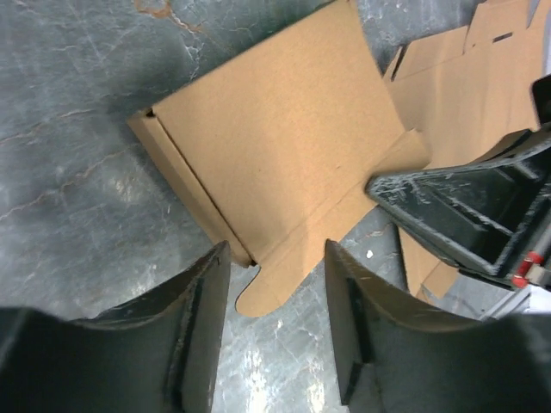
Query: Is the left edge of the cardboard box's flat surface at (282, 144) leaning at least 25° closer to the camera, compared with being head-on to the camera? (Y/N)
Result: Y
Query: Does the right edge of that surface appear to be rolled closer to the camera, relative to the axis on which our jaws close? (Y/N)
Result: N
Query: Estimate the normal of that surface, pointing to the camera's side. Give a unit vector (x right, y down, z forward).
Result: [0.55, 0.07, -0.84]
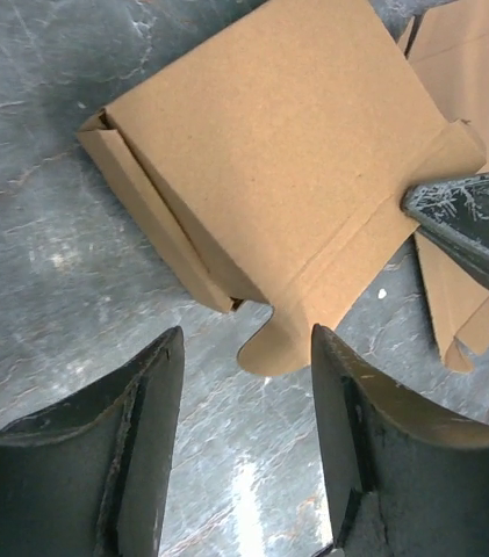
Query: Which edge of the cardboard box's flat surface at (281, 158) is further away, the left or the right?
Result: right
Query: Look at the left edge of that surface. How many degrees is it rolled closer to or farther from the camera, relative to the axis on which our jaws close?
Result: closer by 26°
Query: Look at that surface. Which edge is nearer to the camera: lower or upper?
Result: lower
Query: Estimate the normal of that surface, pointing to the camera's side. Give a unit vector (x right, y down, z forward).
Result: [0.42, -0.07, -0.90]
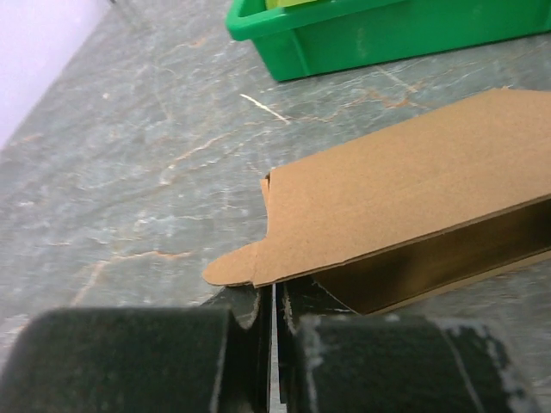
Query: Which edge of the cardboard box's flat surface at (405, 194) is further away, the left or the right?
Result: left
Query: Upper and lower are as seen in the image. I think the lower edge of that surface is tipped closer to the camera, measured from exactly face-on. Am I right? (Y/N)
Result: Y
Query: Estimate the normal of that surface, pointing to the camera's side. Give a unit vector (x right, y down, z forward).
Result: [-0.35, -0.86, -0.37]
